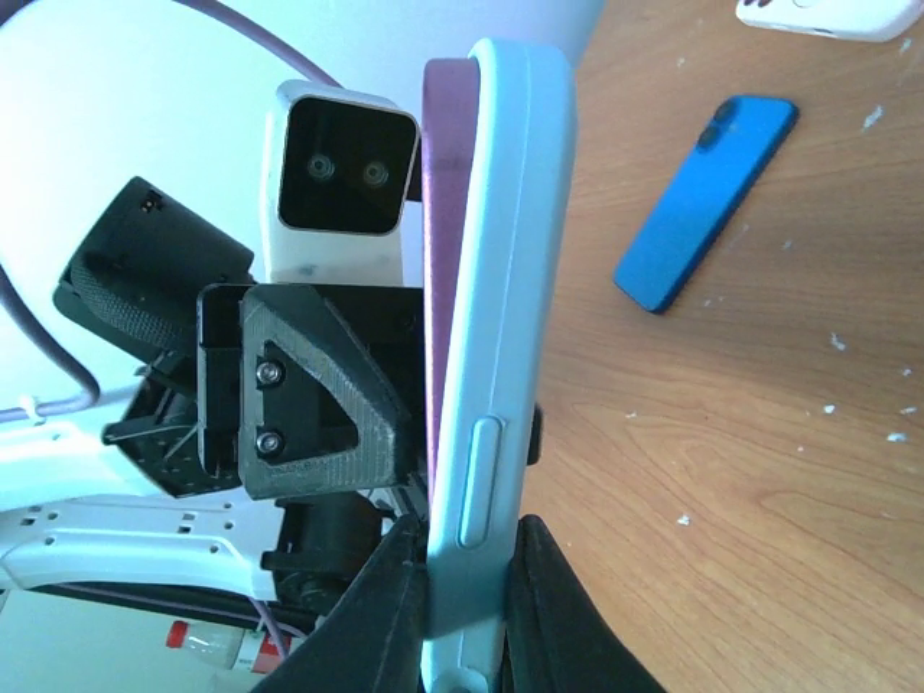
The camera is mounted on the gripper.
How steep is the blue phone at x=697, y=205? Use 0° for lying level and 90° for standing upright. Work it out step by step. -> Ends: upper x=773, y=93; lower x=632, y=301
Axis, lower to upper (right, down, forward): (0.47, -0.81, -0.35)
Up: (-0.87, -0.35, -0.35)
Result: 0 degrees
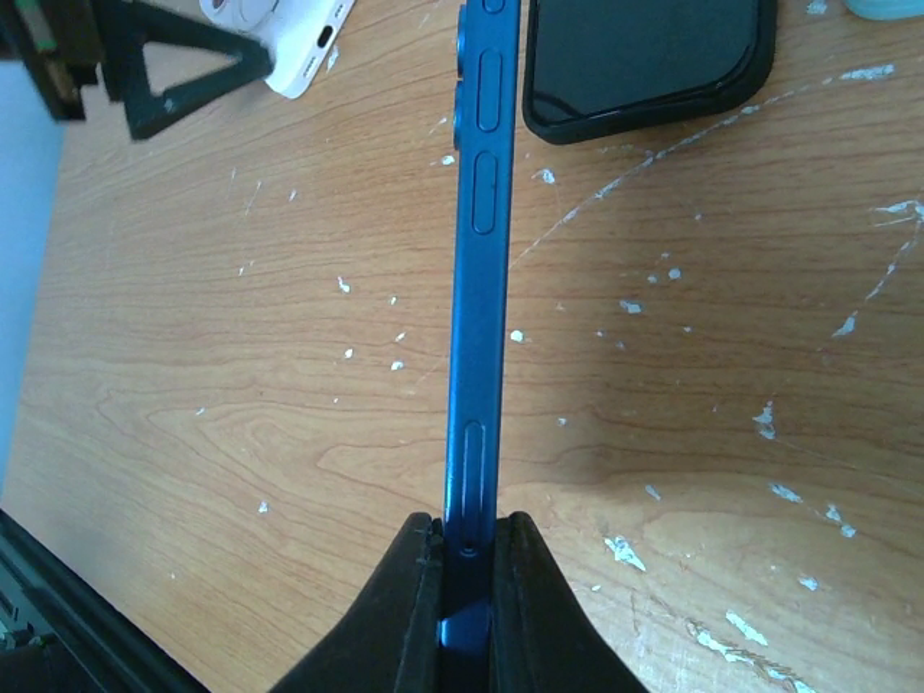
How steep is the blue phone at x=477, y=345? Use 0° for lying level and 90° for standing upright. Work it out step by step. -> Ends: upper x=491, y=0; lower x=464, y=692
Axis, lower to upper (right, down, forward): (0.04, -1.00, -0.03)
Up: (-0.61, -0.12, -0.78)
Result: 7 degrees
